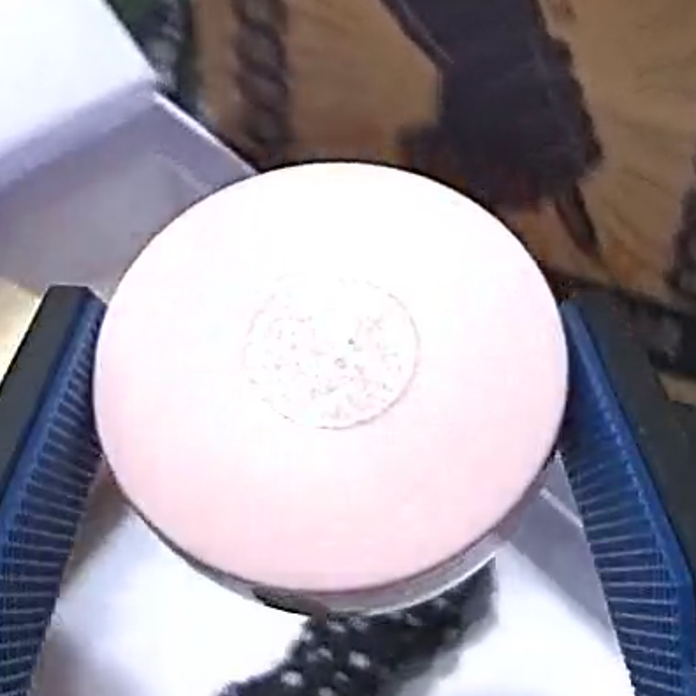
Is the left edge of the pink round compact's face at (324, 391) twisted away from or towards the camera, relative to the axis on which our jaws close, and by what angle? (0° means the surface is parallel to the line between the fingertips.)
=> away by 6°
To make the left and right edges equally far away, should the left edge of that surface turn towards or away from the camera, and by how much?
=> turn it towards the camera by 6°
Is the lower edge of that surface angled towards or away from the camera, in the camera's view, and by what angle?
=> towards by 19°
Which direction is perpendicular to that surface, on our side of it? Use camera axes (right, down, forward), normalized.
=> x=-0.08, y=-0.37, z=-0.93
